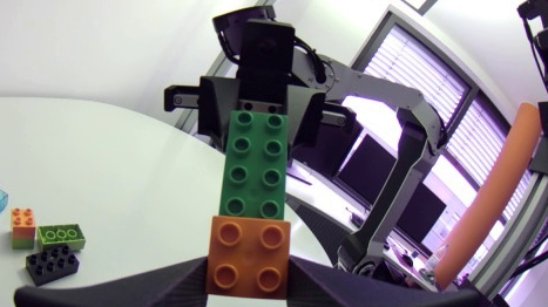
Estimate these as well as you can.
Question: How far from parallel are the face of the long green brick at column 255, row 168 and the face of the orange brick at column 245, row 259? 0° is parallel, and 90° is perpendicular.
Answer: 7 degrees

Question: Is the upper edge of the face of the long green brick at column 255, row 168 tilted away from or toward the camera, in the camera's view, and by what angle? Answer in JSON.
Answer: {"direction": "away", "degrees": 22}

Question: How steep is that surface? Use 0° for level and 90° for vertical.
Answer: 57 degrees

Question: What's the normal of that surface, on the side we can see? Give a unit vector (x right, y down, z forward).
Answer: x=0.12, y=-0.43, z=-0.90

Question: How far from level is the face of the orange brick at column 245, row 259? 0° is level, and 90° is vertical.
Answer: 62 degrees

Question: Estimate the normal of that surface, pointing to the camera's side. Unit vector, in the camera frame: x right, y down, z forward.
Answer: x=0.13, y=-0.32, z=-0.94

